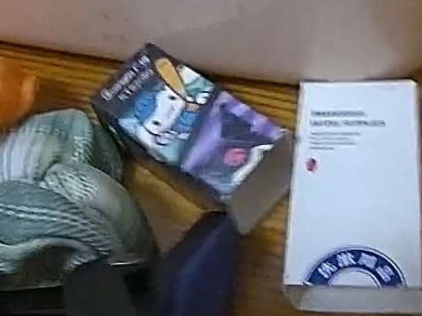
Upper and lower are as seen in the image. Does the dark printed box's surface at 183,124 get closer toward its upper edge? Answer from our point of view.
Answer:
No.
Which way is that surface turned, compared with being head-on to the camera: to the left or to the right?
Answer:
To the left.
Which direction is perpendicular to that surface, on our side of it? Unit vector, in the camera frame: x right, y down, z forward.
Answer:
[-0.16, -0.53, -0.83]
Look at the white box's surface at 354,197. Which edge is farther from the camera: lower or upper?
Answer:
The upper edge.
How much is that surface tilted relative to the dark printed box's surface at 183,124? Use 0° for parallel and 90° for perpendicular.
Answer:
2 degrees.
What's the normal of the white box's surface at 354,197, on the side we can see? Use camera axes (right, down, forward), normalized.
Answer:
[-0.17, -0.56, -0.81]
